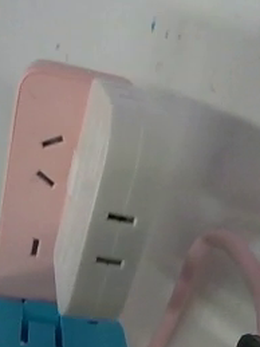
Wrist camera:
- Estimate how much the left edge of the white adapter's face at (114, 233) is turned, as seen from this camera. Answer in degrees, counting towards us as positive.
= 2
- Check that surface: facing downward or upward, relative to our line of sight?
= Down.
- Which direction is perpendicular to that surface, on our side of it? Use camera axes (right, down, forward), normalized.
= [0.07, 0.26, -0.96]
